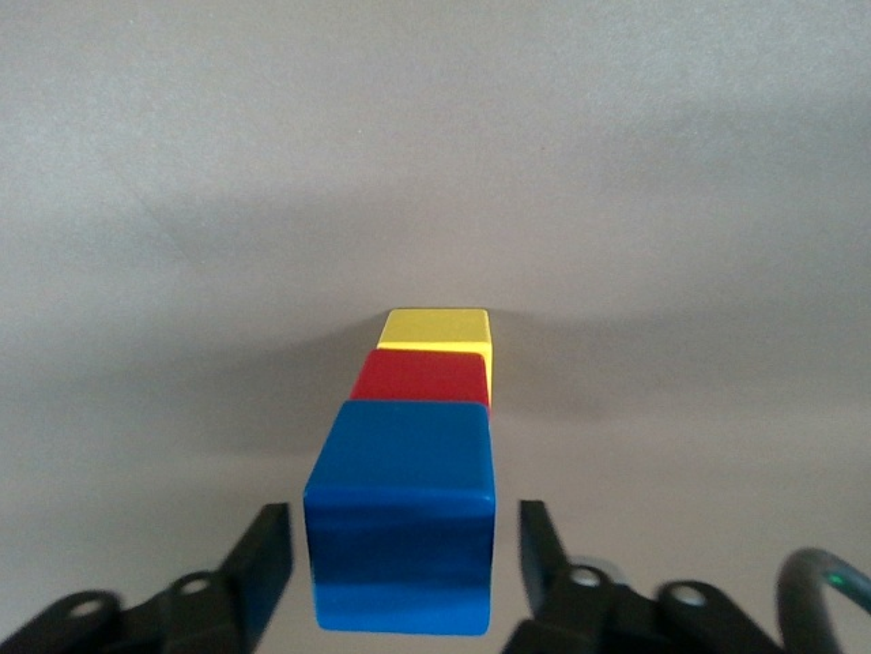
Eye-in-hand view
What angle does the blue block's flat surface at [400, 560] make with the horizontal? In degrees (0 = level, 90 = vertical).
3 deg
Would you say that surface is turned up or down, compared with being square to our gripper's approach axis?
down
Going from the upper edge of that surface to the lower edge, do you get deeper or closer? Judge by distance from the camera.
deeper
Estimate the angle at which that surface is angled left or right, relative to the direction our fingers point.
3 deg left
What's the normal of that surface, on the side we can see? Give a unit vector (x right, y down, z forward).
x=-0.04, y=0.29, z=-0.96
